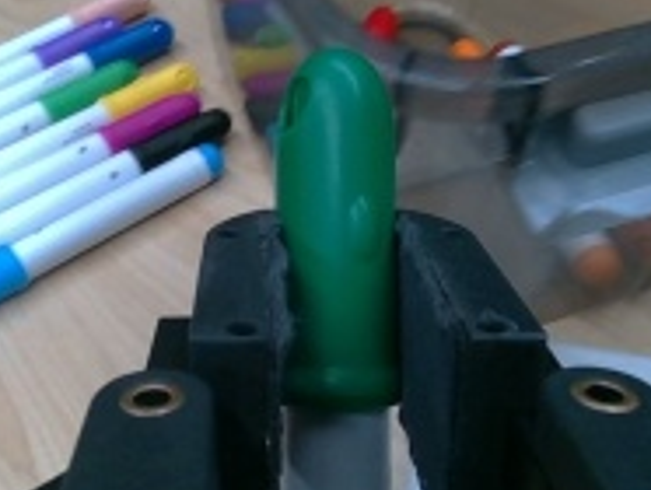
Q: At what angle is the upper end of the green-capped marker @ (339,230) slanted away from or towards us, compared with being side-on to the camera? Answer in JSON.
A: {"direction": "away", "degrees": 13}
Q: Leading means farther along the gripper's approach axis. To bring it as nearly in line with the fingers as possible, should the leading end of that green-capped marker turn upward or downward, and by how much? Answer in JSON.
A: {"turn": "down", "degrees": 59}
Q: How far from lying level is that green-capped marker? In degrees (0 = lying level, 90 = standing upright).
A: 30°
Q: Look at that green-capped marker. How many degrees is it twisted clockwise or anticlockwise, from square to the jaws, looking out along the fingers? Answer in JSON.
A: {"direction": "clockwise", "degrees": 1}
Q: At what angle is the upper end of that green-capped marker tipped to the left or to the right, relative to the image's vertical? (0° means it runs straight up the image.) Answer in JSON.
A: {"direction": "none", "degrees": 0}
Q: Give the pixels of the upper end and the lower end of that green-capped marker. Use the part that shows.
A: (340,50) and (338,410)
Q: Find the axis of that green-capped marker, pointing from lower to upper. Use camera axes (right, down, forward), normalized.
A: [0.01, -0.98, 0.20]
